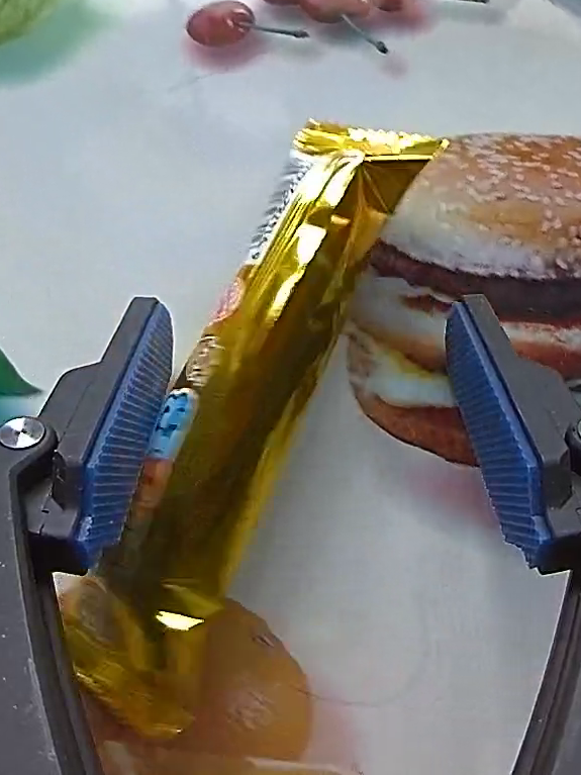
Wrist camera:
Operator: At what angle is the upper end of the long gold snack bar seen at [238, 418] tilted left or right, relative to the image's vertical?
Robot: 24 deg right
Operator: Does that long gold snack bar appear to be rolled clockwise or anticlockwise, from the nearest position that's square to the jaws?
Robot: clockwise
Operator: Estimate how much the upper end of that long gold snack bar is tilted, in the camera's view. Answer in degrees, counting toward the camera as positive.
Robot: -2
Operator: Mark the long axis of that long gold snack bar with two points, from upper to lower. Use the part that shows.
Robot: [369, 109] and [100, 714]
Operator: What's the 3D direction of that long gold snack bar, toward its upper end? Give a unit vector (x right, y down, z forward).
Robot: [0.38, -0.92, 0.11]
